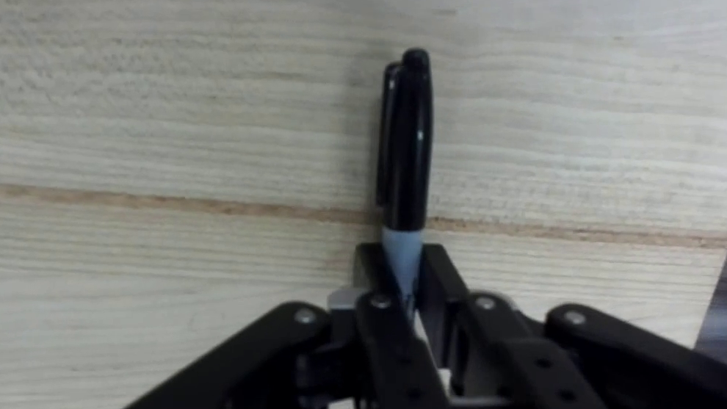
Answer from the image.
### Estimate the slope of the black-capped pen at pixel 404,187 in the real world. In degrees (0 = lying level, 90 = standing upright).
2 degrees

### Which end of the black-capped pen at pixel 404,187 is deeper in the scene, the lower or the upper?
the lower end

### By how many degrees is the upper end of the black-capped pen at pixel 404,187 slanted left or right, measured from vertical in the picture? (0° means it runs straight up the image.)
1 degree right

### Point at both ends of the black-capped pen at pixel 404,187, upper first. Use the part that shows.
407,49 and 402,320

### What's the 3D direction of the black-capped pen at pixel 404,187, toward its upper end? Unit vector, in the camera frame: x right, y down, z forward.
x=-0.01, y=-0.97, z=-0.25

